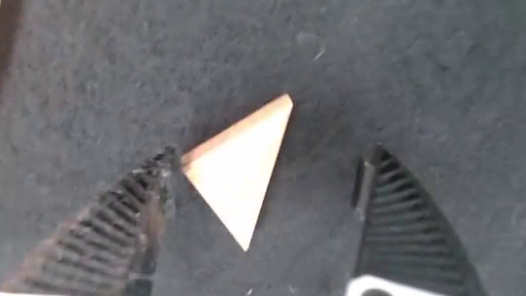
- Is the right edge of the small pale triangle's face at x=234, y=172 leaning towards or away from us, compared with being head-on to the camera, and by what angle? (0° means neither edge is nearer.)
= Away from us by 5 deg
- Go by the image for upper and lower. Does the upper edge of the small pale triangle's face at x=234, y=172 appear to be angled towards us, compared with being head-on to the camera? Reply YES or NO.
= YES
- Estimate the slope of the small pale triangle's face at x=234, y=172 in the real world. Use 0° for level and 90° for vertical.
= 1 deg
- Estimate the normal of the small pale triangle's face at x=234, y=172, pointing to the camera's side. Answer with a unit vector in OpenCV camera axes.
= (0.13, 0.49, -0.86)
